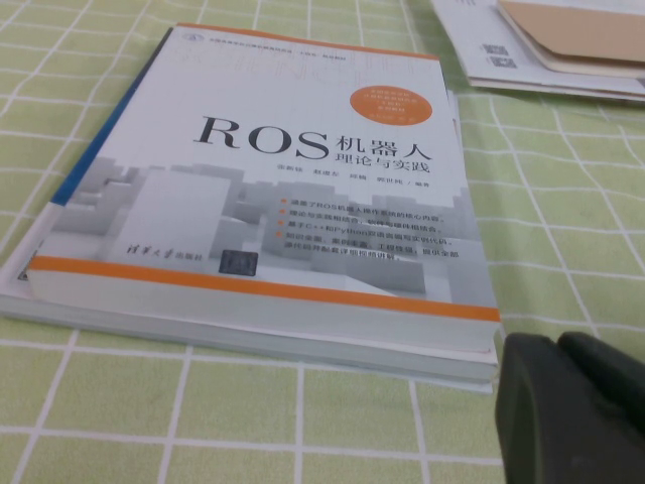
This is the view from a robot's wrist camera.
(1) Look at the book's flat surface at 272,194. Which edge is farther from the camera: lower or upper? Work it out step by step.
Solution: Normal (right, down, forward): (0.05, -0.76, -0.65)
Result: upper
